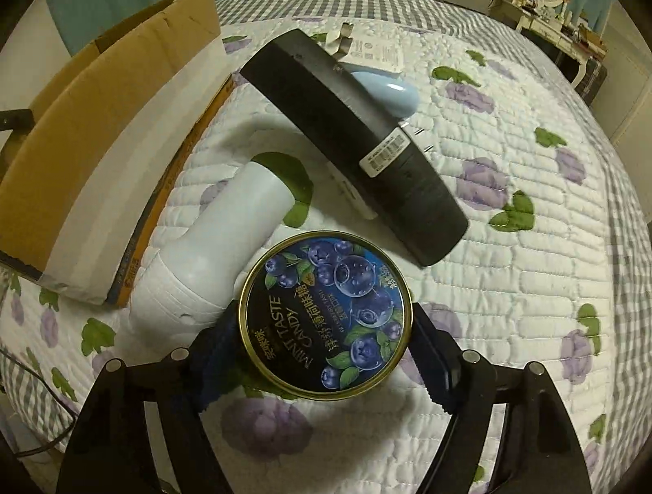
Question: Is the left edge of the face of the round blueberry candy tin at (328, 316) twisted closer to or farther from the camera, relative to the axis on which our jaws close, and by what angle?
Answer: Closer by 3 degrees

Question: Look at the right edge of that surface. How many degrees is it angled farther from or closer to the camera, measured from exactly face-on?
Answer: Farther by 4 degrees

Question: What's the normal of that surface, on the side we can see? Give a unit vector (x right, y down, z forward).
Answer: (0.05, -0.36, -0.93)

